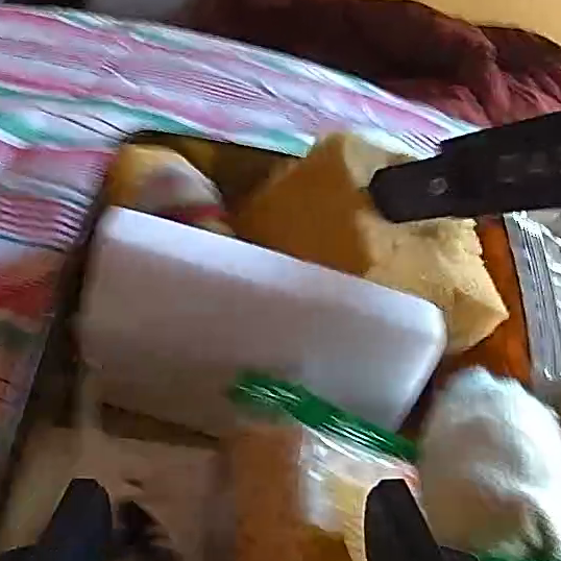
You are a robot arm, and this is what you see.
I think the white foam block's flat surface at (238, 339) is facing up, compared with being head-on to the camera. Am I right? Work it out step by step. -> Normal (right, down, forward): (0.12, 0.20, -0.97)
Result: no
